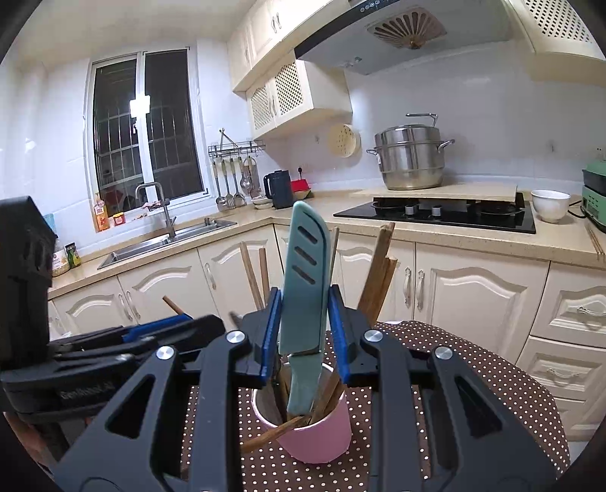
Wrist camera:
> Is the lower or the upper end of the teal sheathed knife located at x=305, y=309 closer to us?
The upper end
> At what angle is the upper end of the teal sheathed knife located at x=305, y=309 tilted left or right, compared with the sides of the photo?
2 degrees right
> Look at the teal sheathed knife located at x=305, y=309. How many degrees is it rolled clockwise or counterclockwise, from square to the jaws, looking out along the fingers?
1 degree clockwise
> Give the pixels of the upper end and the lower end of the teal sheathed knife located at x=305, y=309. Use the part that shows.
x=308, y=201 and x=302, y=415
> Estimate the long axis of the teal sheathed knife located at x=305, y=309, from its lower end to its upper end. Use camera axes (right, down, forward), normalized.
x=0.02, y=-0.98, z=-0.19
